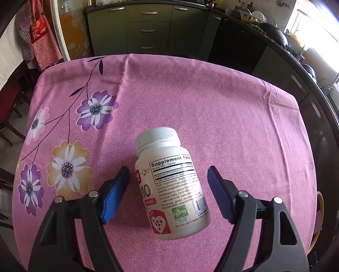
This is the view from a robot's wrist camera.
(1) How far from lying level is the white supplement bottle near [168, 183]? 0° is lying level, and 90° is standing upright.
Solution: 3°
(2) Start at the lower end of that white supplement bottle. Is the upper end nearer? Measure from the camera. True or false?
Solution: false
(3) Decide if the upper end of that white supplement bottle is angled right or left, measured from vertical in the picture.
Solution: left
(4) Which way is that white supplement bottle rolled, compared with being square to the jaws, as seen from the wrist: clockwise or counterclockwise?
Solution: counterclockwise
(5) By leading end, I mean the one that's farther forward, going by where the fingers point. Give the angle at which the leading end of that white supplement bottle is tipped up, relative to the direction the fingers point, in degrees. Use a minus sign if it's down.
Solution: 46
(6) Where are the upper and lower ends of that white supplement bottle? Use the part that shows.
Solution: [152, 128] and [185, 237]
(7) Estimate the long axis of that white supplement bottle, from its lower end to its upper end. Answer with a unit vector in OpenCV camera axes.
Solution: (-0.28, -0.85, 0.45)
